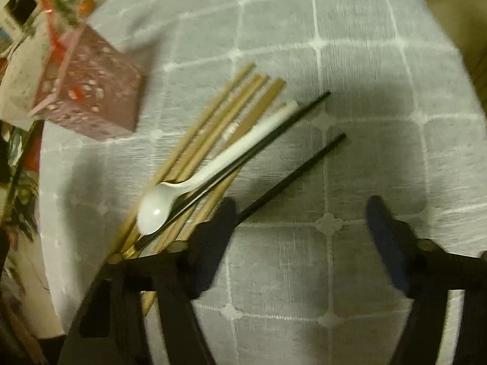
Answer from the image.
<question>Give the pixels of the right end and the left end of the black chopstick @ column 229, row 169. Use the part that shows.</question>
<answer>column 329, row 91 and column 135, row 250</answer>
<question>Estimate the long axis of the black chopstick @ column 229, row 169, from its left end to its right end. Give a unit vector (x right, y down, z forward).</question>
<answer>[0.77, -0.62, -0.11]</answer>
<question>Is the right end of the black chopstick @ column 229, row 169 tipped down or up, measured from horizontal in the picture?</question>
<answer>Up.</answer>
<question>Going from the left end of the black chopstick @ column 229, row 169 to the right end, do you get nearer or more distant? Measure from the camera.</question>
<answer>Nearer.</answer>
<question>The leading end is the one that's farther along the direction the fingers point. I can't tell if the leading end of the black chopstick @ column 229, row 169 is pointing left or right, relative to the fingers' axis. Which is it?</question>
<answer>Right.</answer>
